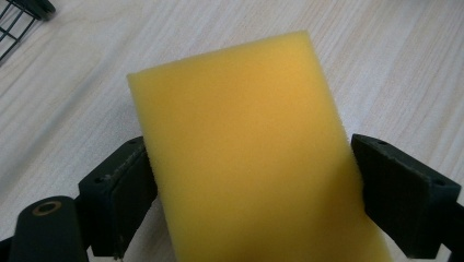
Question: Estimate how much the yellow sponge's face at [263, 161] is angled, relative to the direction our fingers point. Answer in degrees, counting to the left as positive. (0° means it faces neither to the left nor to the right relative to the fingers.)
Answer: -6

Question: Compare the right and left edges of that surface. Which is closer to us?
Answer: left

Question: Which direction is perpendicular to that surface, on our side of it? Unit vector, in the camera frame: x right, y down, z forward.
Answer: x=0.10, y=-0.10, z=-0.99

